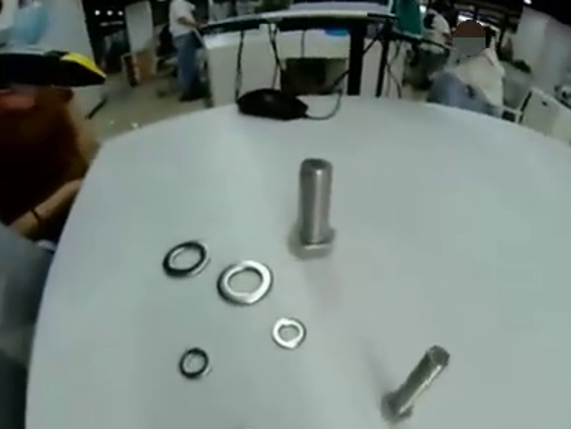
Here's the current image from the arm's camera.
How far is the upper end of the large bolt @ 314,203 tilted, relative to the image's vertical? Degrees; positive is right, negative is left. 0
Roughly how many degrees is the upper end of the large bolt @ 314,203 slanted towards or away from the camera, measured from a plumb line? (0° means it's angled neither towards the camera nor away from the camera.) Away from the camera by 1 degree.
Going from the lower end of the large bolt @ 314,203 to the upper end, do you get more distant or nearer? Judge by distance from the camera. Nearer.
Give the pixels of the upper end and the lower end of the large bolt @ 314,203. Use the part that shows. 314,158 and 314,248
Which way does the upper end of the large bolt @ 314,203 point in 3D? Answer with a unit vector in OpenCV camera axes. x=-0.06, y=-0.81, z=-0.58
